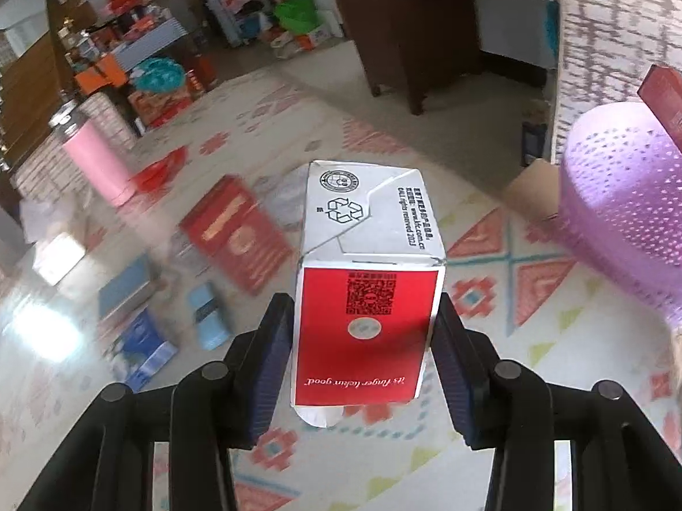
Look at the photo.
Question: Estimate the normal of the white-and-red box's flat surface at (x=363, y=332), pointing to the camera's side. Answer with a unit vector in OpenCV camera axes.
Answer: [0.03, 0.41, -0.91]

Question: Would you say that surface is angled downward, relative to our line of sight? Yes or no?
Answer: Yes

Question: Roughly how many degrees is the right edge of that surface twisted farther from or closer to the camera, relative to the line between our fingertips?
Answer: Farther by 5°

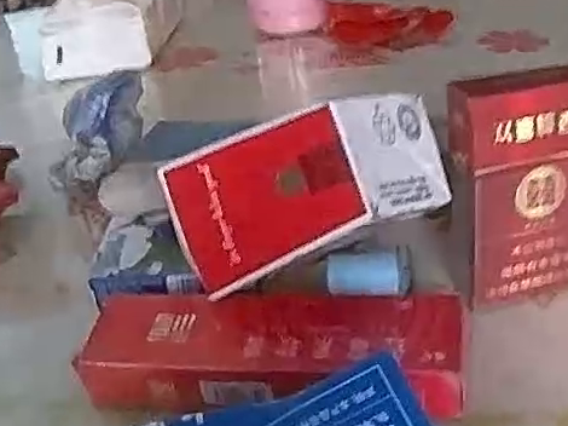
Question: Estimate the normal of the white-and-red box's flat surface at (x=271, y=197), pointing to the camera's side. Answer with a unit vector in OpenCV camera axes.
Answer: [-0.51, 0.11, -0.85]

